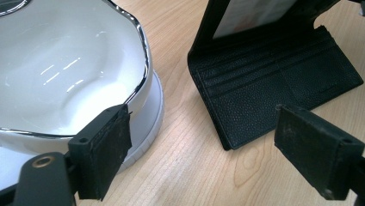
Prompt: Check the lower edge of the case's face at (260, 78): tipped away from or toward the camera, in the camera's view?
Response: toward

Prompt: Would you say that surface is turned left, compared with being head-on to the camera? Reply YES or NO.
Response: NO

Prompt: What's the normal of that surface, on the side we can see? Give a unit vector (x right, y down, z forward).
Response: x=0.17, y=-0.22, z=-0.96

